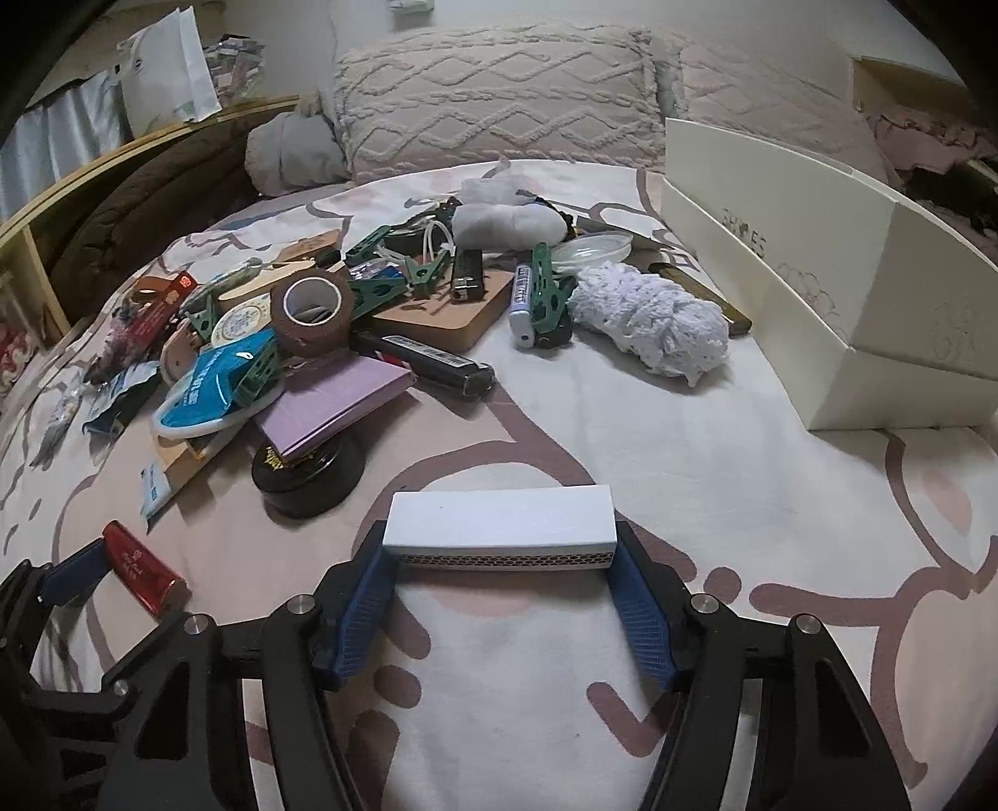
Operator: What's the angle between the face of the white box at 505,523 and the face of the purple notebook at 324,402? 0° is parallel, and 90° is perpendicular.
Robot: 13°.
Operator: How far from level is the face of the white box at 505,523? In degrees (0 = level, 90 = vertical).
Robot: 6°.
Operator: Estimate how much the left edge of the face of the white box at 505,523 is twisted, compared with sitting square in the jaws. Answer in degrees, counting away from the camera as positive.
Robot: 7
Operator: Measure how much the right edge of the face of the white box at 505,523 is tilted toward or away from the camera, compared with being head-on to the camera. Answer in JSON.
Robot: {"direction": "toward", "degrees": 7}
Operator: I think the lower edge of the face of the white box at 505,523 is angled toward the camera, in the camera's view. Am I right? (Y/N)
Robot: Y
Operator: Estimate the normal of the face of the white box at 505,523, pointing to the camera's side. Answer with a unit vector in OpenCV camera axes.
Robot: (-0.12, -0.70, -0.71)
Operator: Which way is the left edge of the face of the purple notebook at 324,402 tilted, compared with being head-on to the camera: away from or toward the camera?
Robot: Away.
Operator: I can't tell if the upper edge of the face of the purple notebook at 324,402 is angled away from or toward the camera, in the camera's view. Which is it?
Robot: Away.
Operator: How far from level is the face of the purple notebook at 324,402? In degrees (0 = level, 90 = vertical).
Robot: 8°.
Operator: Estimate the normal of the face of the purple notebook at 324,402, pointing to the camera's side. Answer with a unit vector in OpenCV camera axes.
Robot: (-0.17, -0.83, -0.53)
